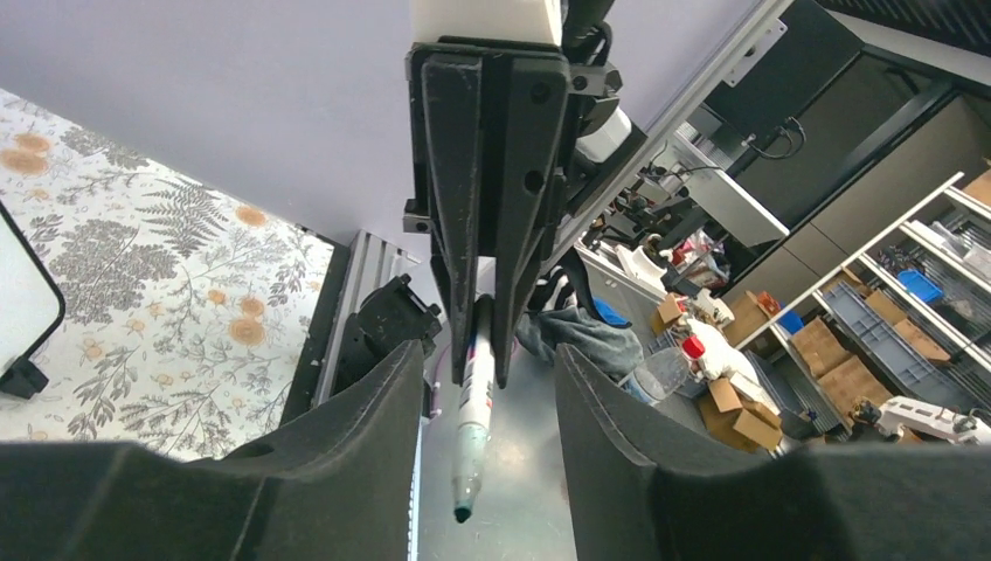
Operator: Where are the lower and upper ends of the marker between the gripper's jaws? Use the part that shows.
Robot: (464, 522) and (486, 297)
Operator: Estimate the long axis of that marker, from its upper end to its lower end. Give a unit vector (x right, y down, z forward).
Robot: (-0.03, 0.41, -0.91)
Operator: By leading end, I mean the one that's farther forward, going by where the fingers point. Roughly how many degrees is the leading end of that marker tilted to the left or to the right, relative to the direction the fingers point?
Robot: right by 1 degree
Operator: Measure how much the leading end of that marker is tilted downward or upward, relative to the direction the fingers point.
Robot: down by 25 degrees
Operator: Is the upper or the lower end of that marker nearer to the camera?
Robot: lower
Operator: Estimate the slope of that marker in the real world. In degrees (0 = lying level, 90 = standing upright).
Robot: 7 degrees
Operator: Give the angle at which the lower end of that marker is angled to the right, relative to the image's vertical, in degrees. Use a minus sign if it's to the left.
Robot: -6
